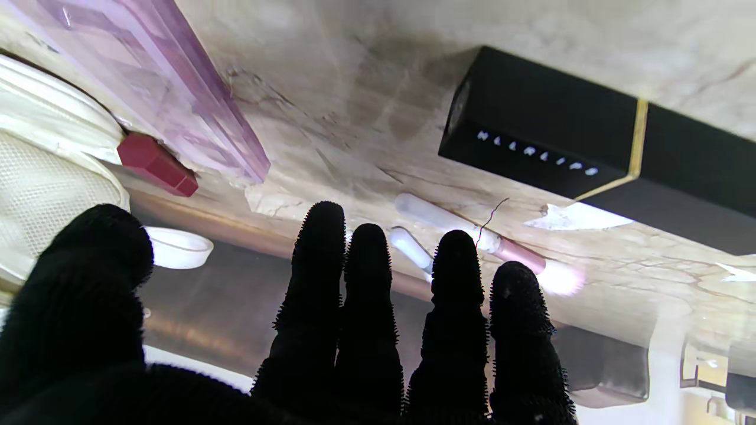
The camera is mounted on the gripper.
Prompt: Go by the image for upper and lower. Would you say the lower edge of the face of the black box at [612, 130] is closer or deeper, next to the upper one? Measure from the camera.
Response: Closer

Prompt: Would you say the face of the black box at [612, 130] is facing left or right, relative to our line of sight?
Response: Right

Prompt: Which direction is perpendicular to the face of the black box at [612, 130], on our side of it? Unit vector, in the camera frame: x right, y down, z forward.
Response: [0.10, -0.21, -0.97]

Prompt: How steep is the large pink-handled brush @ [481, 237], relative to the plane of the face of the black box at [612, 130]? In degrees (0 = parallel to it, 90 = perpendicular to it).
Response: 20°

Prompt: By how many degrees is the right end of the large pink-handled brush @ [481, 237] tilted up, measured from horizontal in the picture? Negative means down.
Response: -26

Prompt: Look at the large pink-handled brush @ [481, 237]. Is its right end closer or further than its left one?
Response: Further

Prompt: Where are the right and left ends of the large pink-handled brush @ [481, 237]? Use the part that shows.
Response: [582, 286] and [397, 196]

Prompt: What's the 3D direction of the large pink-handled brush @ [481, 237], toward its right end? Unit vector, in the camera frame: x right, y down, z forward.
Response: [0.85, 0.38, 0.37]

